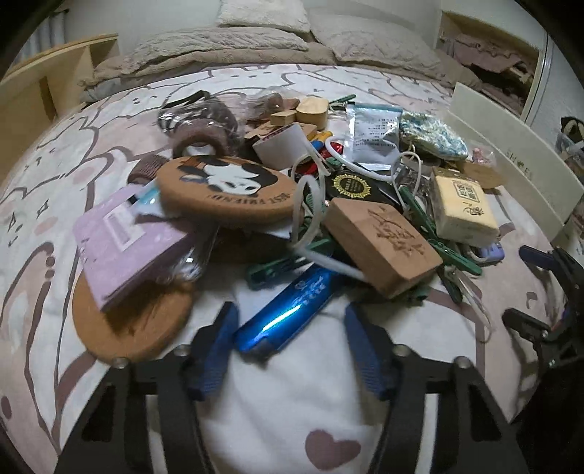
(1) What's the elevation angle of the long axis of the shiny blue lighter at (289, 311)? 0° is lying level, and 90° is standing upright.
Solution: 3°
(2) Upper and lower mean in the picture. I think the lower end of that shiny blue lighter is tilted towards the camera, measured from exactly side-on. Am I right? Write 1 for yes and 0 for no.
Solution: 1
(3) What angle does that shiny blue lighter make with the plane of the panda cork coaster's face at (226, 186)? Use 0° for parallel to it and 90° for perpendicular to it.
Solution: 25°
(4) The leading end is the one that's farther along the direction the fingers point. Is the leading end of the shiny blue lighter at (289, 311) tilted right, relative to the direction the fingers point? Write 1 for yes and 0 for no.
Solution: 1
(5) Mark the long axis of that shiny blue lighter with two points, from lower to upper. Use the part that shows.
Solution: (244, 356) and (331, 265)
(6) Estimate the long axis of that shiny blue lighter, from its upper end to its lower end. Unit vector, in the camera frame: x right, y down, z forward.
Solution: [-0.65, 0.58, -0.49]
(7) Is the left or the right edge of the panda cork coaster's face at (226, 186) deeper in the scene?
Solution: right
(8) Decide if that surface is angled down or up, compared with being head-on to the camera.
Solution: up
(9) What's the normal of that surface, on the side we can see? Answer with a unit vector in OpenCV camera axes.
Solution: [0.30, -0.82, -0.49]
